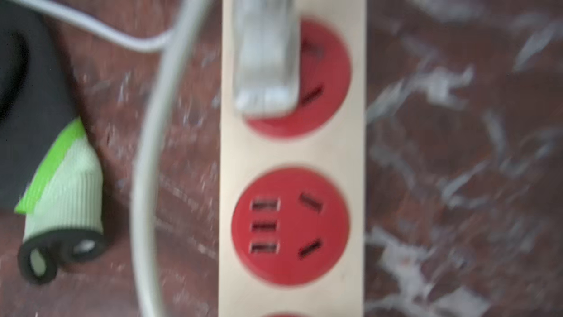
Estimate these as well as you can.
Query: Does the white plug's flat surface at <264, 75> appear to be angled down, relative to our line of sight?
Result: yes
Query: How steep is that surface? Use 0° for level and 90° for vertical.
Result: 63 degrees
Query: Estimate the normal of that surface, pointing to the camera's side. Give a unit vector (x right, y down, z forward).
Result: [0.00, 0.68, -0.73]
